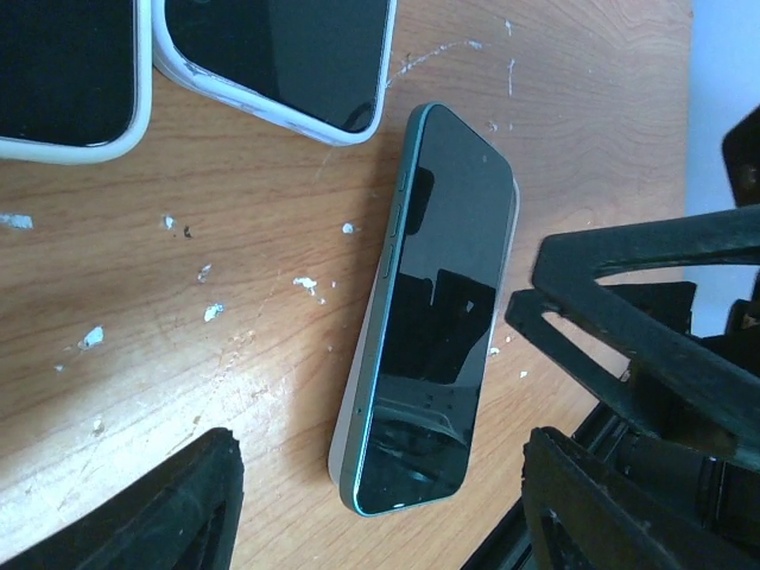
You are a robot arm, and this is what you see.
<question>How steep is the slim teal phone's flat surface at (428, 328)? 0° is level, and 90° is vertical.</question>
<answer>0°</answer>
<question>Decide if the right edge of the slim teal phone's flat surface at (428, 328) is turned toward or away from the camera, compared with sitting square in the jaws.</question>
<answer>away from the camera</answer>
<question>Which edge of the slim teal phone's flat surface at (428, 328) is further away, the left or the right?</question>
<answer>the right edge</answer>
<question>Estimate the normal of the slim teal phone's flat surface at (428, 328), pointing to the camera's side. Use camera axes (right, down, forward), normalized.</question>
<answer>x=0.73, y=0.07, z=-0.68</answer>
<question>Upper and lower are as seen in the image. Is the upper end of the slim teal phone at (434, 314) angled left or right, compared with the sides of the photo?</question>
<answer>right</answer>
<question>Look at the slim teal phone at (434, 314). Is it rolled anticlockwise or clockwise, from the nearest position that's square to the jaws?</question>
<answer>clockwise</answer>
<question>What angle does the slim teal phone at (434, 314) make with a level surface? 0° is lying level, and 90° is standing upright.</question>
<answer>0°</answer>
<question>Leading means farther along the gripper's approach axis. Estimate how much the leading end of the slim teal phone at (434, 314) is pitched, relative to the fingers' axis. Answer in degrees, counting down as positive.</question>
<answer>-56</answer>
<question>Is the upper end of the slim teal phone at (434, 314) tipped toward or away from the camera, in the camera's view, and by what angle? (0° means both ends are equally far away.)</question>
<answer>away from the camera by 9°</answer>
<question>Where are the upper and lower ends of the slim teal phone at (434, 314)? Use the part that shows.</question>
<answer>(482, 111) and (384, 521)</answer>
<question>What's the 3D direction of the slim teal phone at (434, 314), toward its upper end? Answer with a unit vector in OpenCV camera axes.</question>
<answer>x=0.25, y=-0.96, z=0.16</answer>
